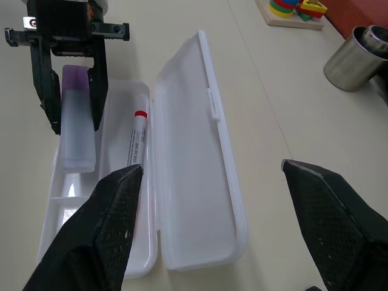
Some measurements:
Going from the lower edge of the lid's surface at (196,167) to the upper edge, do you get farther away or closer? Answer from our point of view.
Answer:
Farther away
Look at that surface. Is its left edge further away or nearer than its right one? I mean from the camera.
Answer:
Further away
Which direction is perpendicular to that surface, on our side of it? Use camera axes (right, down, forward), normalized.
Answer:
[-0.88, -0.14, -0.46]
